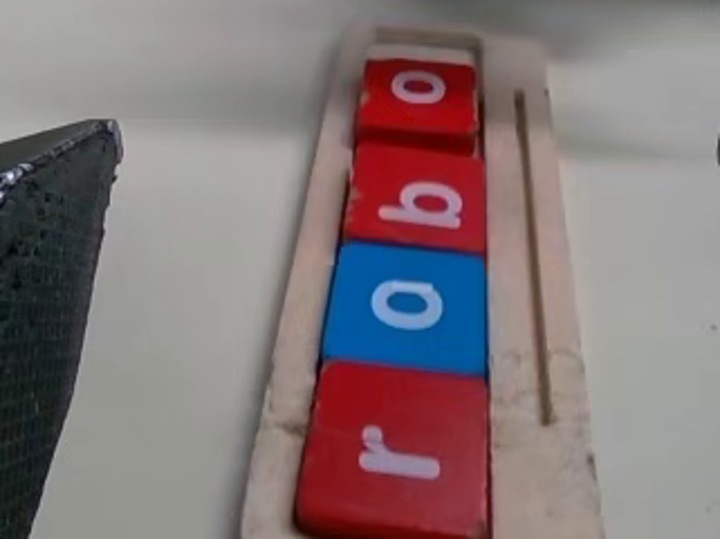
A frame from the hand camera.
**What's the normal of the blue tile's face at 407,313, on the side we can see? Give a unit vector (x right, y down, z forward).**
[0.06, -0.68, -0.73]

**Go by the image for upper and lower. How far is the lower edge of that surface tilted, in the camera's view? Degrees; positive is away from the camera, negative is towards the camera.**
-41

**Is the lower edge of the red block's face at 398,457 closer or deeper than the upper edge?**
Closer.

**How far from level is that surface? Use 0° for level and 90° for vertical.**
1°.

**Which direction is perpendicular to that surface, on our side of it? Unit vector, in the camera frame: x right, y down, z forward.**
[0.07, -0.67, -0.74]

